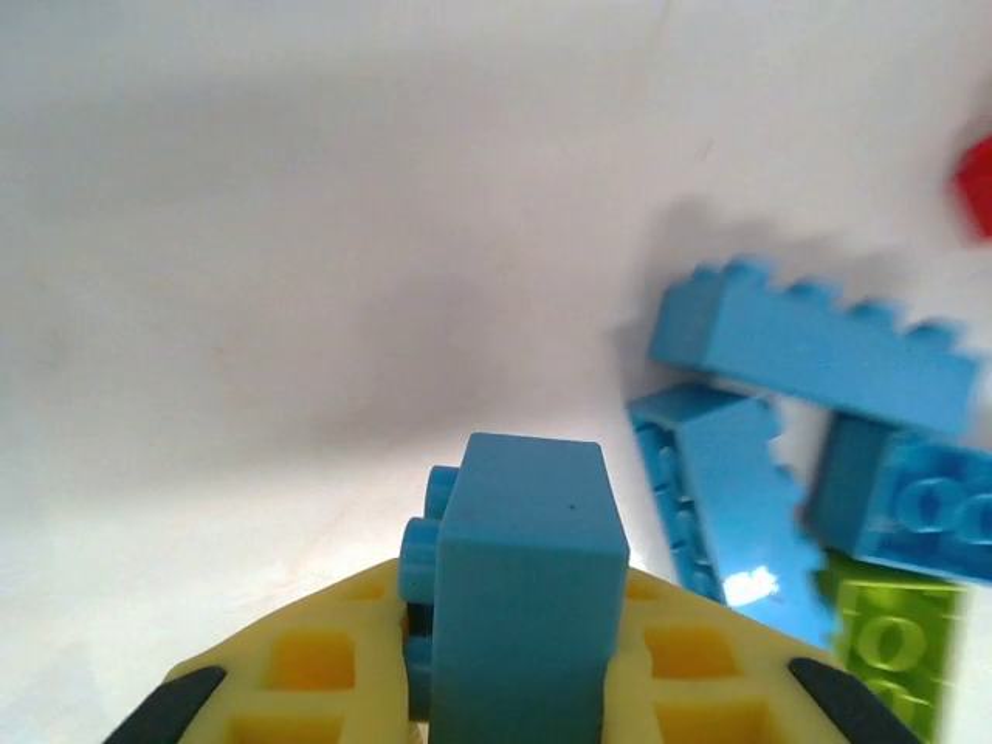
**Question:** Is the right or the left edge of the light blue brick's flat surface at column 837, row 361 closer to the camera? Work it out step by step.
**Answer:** Normal (right, down, forward): x=0.12, y=0.08, z=-0.99
Result: Left

